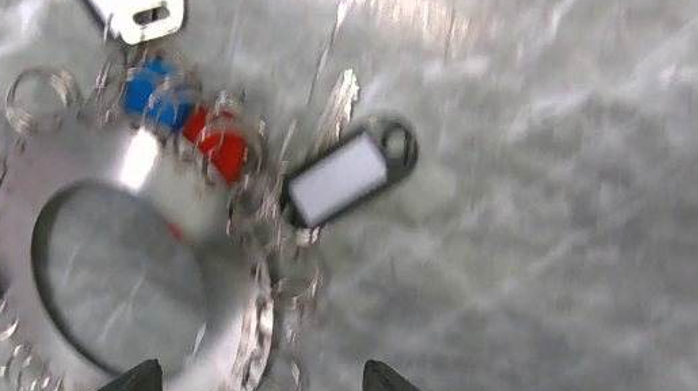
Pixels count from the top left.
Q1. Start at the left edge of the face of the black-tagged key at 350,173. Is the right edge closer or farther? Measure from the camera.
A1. closer

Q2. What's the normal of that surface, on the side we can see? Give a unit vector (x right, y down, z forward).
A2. (-0.27, 0.12, -0.95)

